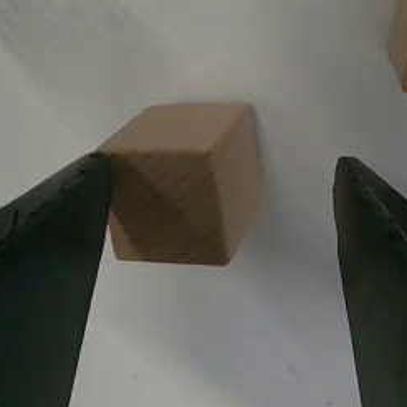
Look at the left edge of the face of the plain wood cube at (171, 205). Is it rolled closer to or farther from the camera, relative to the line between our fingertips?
Farther

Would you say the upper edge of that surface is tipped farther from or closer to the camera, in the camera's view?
Closer

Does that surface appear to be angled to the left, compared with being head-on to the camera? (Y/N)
Y

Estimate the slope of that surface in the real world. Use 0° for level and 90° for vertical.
4°

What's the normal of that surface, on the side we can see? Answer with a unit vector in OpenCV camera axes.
x=-0.22, y=0.48, z=-0.85

